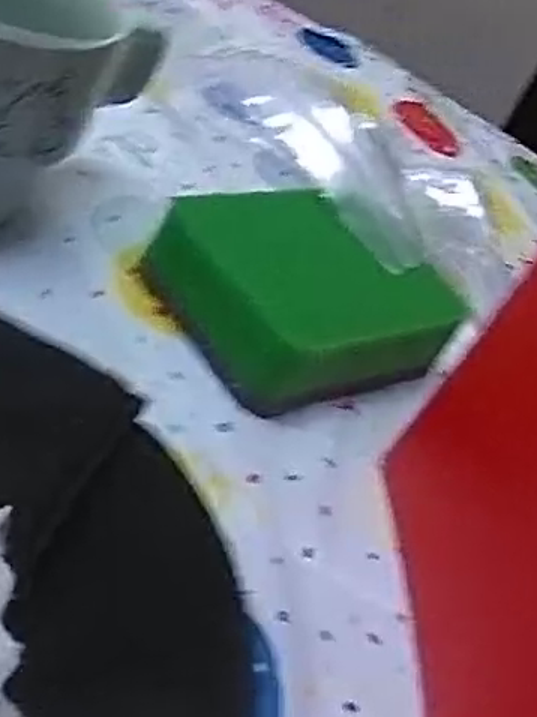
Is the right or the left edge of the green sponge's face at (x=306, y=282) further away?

Right

